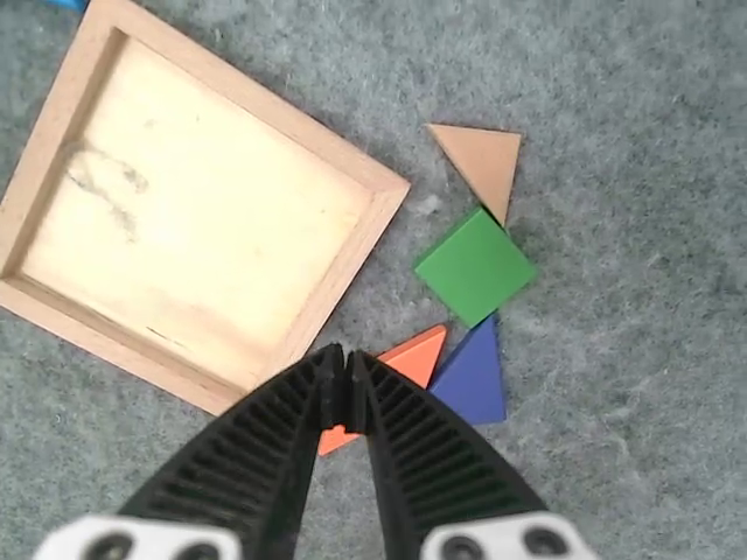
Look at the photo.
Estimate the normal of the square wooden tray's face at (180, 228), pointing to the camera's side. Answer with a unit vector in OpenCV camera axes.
x=0.05, y=0.28, z=-0.96

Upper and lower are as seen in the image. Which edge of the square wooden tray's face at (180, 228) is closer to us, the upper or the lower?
upper

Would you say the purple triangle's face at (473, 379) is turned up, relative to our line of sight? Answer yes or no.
no

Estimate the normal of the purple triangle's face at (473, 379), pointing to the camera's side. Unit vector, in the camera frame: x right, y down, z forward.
x=0.04, y=0.21, z=-0.98

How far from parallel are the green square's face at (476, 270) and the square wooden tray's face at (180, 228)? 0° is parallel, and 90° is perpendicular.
1 deg

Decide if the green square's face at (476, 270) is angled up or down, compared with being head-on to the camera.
down

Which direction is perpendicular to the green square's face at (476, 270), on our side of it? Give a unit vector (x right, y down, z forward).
x=0.04, y=0.29, z=-0.96

